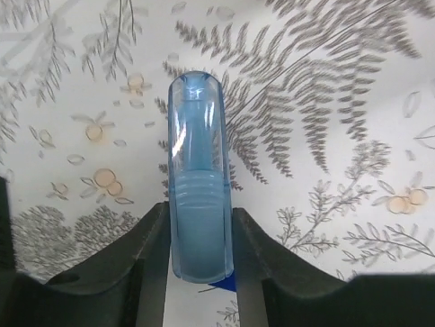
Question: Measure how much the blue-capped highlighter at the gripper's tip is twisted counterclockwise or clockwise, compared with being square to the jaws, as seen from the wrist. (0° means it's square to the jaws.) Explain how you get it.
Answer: Ends: upper (196,71); lower (203,283)
Axis, lower to upper (right, down, forward): [-0.03, -0.99, -0.13]
Fingers: [-0.02, -0.75, 0.66]
Result: 3 degrees CCW

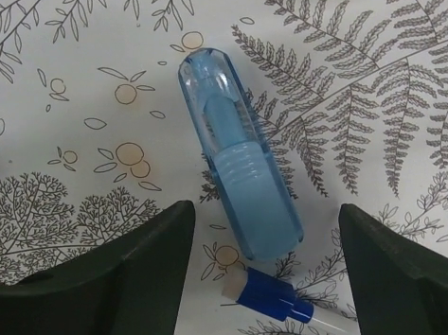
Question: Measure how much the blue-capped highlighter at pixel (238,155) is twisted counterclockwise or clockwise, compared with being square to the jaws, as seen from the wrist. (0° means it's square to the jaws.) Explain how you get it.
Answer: Ends: upper (195,50); lower (280,256)
Axis, lower to upper (right, down, forward): [-0.38, -0.91, -0.16]
Fingers: [0.08, -0.77, 0.63]
Result: 26 degrees CCW

